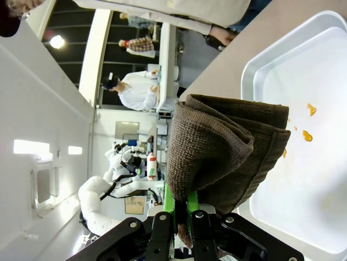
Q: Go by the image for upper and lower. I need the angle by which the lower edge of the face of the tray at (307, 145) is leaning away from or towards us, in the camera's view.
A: 2 degrees towards.
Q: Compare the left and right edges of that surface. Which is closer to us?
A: Right.
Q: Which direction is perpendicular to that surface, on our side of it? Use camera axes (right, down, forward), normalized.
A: x=-0.98, y=-0.05, z=-0.20
